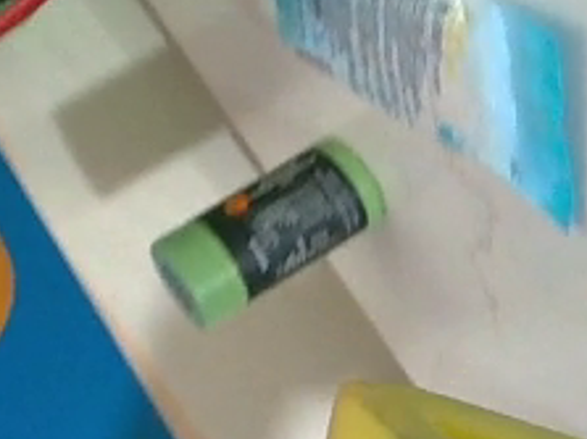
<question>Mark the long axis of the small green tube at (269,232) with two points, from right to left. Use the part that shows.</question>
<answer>(368,168) and (173,294)</answer>
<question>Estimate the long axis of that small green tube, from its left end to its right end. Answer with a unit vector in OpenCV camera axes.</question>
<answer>[0.79, -0.53, 0.31]</answer>
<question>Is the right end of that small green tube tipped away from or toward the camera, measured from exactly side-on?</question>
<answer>away</answer>
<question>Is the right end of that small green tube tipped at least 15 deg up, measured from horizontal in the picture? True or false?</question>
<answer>true</answer>
